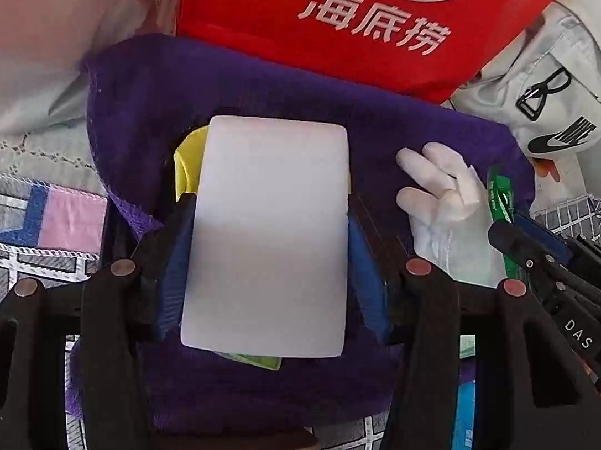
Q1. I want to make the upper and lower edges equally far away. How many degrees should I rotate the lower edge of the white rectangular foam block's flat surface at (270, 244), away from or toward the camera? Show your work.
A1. Normal (right, down, forward): x=0.12, y=-0.09, z=-0.99
Result: turn it away from the camera by 2°

